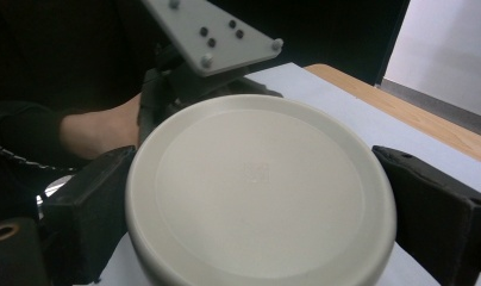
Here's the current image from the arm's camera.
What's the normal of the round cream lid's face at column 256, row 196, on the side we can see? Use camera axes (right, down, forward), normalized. (0.06, -0.68, -0.73)
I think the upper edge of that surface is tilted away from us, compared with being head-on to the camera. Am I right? Yes
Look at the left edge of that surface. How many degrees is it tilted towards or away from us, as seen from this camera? 7 degrees towards
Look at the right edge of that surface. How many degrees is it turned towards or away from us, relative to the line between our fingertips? 1 degree away
